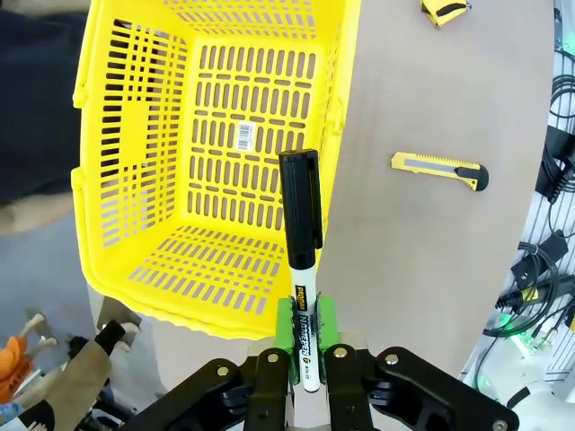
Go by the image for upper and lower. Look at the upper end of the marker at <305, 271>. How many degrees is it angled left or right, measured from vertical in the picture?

Left by 3°

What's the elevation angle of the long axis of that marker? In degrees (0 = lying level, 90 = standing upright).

0°

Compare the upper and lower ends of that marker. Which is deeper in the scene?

The lower end

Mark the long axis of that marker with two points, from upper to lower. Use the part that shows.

<298, 150> and <310, 392>

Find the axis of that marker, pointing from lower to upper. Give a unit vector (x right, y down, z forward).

(-0.06, -0.96, -0.28)

